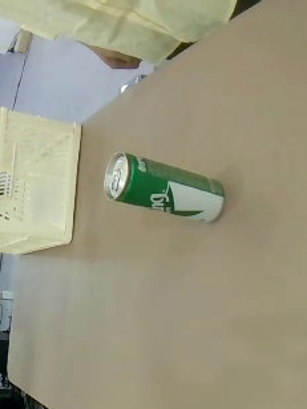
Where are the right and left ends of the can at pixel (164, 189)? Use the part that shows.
(222, 207) and (105, 172)
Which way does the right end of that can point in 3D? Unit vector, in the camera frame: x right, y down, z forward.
[0.85, 0.22, 0.48]
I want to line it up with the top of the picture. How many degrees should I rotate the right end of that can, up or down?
Turn it up by 16 degrees
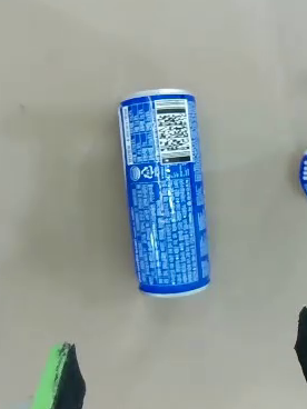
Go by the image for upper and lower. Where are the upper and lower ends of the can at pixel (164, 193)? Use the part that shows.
(150, 90) and (178, 296)
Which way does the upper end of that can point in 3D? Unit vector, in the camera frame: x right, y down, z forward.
[-0.14, -0.98, -0.11]
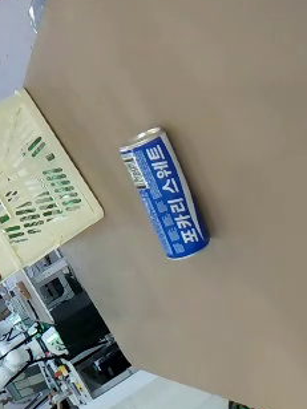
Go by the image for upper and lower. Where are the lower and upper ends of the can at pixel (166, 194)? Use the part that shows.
(189, 256) and (140, 134)
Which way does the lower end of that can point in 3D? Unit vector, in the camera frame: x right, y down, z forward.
[0.37, 0.89, 0.26]
